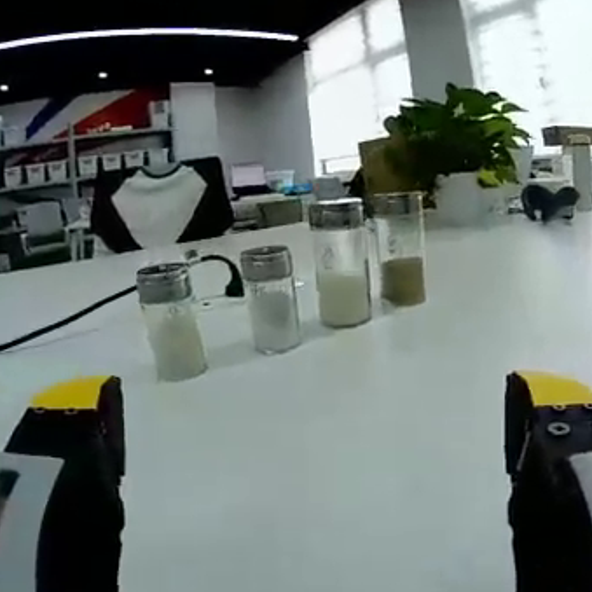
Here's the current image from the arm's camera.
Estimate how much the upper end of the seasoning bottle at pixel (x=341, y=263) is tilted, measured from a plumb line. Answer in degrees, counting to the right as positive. -4
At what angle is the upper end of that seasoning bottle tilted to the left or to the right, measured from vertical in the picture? 9 degrees to the left
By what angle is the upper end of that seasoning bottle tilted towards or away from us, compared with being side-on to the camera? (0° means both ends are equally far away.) 14 degrees towards us
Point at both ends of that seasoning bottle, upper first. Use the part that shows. (x=331, y=200) and (x=350, y=326)
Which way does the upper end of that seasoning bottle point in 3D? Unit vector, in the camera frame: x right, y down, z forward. (-0.17, -0.94, -0.30)
